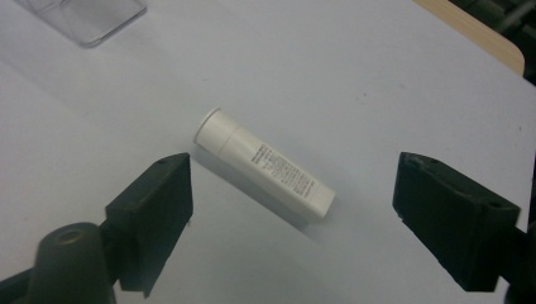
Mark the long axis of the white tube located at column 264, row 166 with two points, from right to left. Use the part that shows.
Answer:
column 328, row 211 and column 202, row 122
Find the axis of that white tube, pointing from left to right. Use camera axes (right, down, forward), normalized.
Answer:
[0.82, 0.58, 0.03]
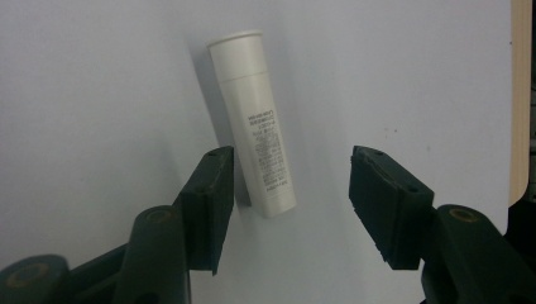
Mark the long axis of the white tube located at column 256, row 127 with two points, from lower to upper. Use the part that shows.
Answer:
column 277, row 215 and column 232, row 34
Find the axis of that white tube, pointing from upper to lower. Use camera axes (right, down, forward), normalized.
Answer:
[0.22, 0.92, 0.31]
